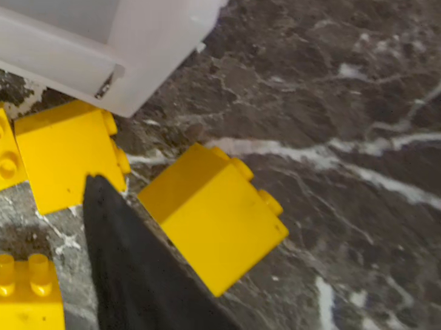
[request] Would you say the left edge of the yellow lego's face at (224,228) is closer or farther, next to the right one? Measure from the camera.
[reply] closer
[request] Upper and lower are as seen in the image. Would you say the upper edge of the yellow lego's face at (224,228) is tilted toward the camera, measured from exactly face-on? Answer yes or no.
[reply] yes
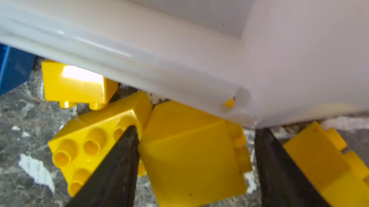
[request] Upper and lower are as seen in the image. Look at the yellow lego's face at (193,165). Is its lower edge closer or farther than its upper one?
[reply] farther
